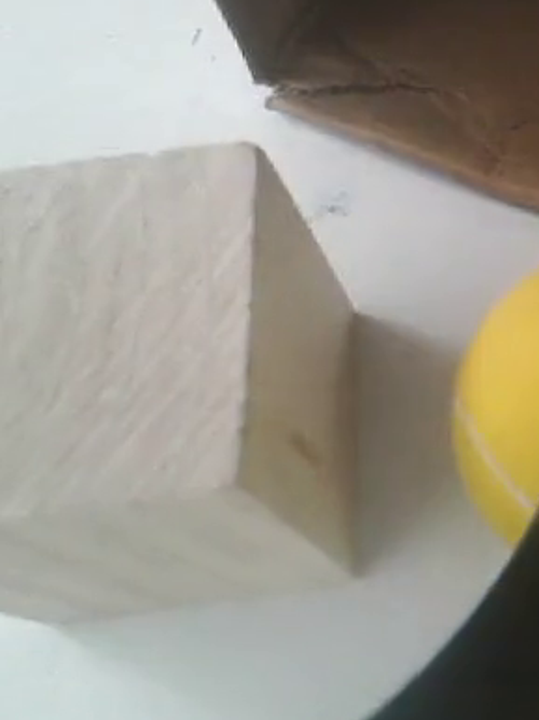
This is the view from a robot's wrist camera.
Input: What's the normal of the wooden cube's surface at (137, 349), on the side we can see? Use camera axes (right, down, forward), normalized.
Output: [-0.32, -0.44, -0.84]
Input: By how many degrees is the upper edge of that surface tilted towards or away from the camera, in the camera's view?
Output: away from the camera by 30 degrees
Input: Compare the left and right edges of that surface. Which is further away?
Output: the left edge
